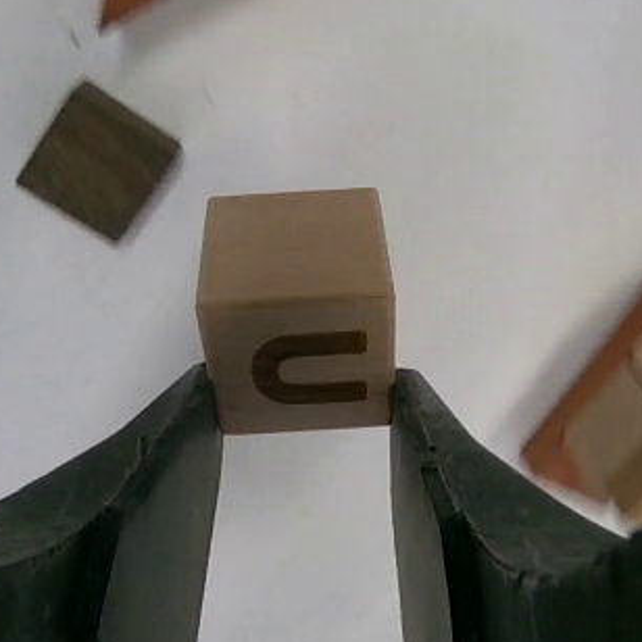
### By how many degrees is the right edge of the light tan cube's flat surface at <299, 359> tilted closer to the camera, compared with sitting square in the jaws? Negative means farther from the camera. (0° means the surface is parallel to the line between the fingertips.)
-3

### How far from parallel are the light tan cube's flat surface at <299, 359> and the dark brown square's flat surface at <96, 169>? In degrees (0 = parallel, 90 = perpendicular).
8 deg.

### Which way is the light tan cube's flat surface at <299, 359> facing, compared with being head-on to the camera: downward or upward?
Downward.

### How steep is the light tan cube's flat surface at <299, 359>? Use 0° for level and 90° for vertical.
9 deg.

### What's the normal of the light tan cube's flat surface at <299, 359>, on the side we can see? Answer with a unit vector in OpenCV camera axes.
x=0.03, y=0.58, z=-0.81

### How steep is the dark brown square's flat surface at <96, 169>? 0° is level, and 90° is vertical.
1 deg.

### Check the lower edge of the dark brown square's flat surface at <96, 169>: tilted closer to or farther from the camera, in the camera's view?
Farther from the camera.

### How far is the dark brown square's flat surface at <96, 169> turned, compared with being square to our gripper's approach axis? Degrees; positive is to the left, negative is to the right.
-6

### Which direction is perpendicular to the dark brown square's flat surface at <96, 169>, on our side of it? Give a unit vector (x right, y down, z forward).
x=0.07, y=0.47, z=-0.88

